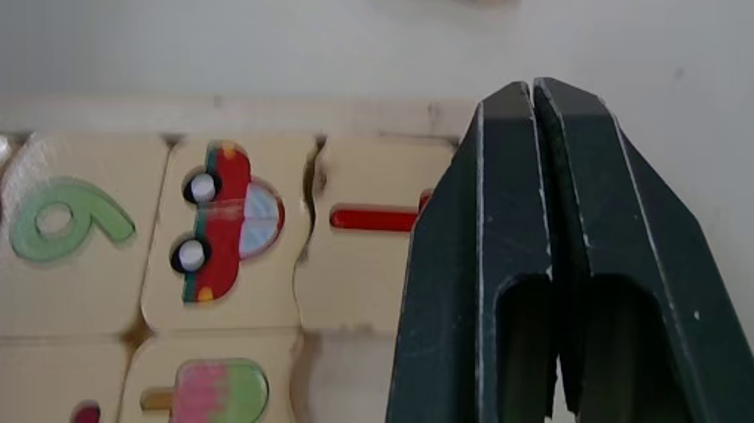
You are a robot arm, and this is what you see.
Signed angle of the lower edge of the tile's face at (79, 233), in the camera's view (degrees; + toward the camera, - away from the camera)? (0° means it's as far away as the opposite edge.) 14
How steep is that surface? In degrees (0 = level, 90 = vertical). 1 degree.
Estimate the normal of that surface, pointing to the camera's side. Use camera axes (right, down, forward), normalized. [-0.06, -0.22, -0.97]
